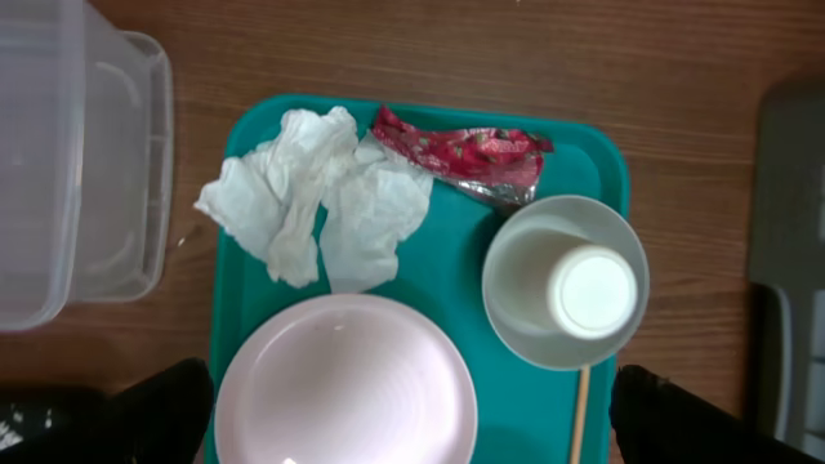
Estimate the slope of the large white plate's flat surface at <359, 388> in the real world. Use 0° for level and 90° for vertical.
2°
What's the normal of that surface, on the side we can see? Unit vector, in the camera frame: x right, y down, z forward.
[0.11, 0.05, -0.99]
